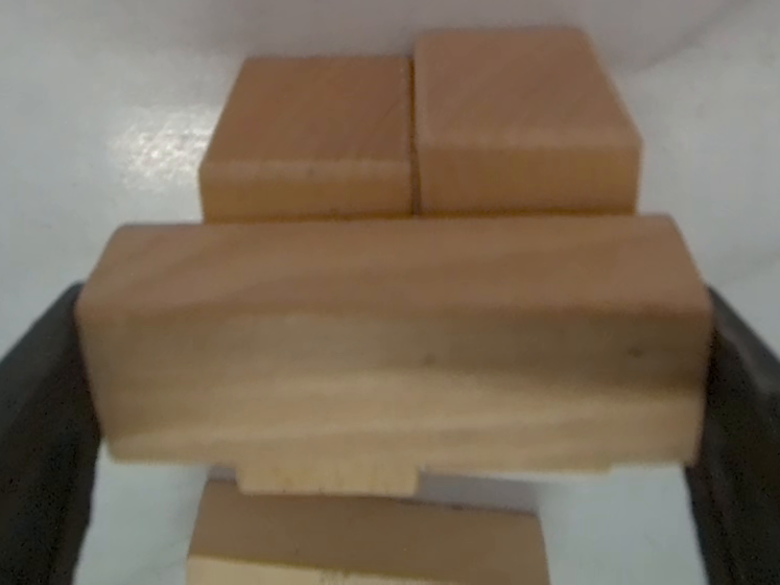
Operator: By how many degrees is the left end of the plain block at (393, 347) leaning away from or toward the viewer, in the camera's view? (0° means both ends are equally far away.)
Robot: away by 5°
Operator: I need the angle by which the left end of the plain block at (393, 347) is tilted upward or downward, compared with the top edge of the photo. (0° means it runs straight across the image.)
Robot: 0°
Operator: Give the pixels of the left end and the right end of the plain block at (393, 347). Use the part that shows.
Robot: (69, 350) and (717, 345)
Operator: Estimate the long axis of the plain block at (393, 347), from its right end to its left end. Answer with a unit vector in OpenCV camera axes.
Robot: (-1.00, 0.01, 0.08)
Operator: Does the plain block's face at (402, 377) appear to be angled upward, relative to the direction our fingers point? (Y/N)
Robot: Y
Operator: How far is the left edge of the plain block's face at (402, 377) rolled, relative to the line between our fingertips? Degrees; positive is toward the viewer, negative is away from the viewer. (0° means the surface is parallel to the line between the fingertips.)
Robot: -4
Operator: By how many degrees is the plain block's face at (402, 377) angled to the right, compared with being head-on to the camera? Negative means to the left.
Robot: -3
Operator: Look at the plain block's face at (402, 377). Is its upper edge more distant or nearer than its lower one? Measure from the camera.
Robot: nearer
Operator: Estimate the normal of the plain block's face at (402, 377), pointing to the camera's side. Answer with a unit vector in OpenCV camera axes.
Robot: (-0.05, 0.67, -0.74)
